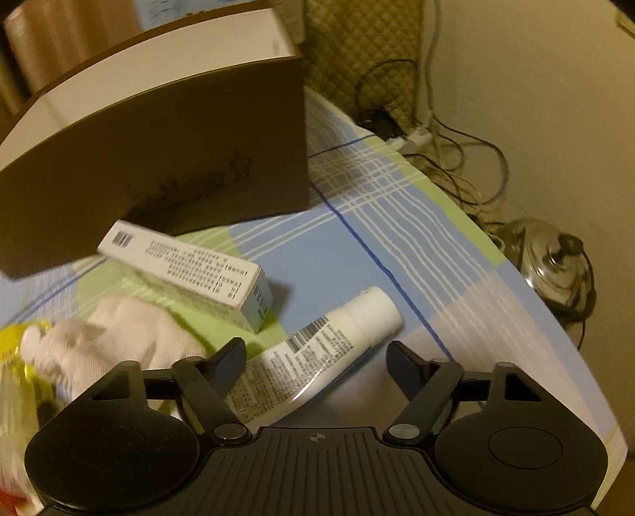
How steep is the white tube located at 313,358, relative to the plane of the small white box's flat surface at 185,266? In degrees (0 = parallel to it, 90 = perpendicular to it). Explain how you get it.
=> Ends: right 390,299; left 234,413
Axis, left to right (right, down, forward): [0.80, -0.53, 0.29]
Other normal: [-0.07, -0.50, -0.87]
Result: 2°
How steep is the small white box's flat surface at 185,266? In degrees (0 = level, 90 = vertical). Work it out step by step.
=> Normal (right, down, forward): [-0.07, -0.50, -0.87]
Up: [-0.04, -0.54, -0.84]
Result: 3°
